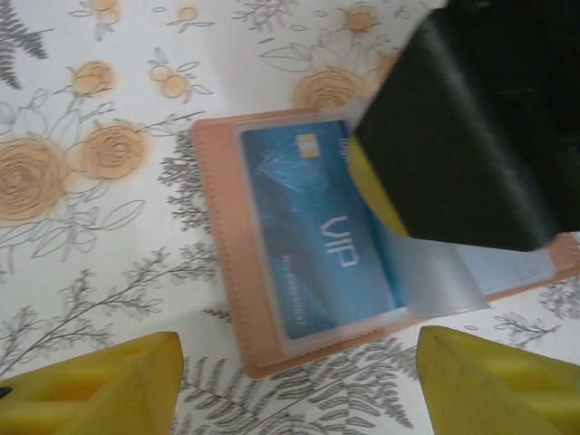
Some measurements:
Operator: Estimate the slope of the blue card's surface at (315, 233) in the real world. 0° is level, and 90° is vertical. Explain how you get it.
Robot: Normal (right, down, forward): [0.17, -0.19, -0.97]
Up: [0.07, -0.23, -0.97]
Result: 6 degrees
